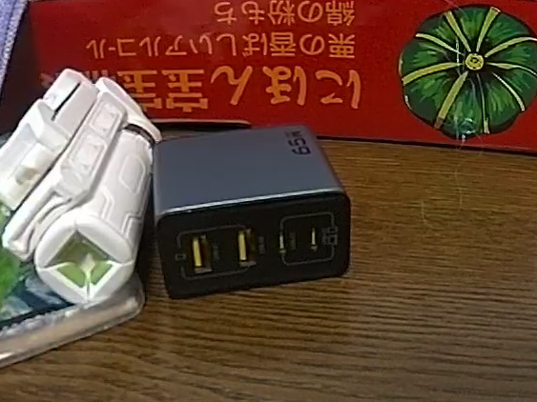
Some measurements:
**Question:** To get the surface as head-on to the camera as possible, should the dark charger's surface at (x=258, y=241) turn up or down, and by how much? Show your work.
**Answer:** Normal (right, down, forward): [0.14, 0.43, -0.89]
Result: Turn it up by 29°.

